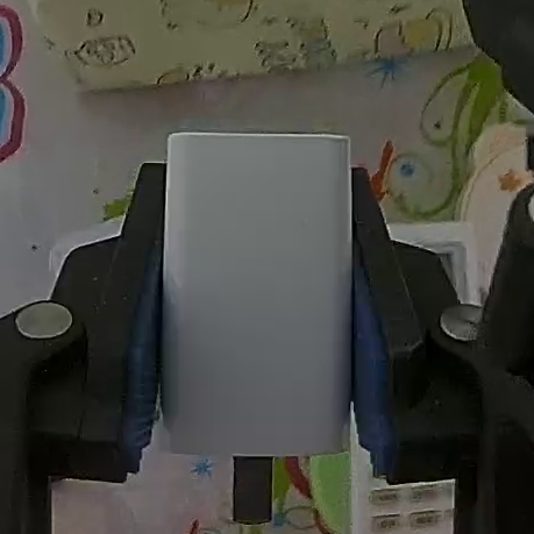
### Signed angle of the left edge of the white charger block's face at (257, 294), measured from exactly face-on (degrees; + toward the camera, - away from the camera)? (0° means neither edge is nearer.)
1

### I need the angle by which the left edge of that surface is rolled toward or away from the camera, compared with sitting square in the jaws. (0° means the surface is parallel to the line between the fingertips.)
0 degrees

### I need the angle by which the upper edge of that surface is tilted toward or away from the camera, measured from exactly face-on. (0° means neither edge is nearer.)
2 degrees toward the camera

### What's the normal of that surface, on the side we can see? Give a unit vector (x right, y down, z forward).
x=0.04, y=0.00, z=-1.00

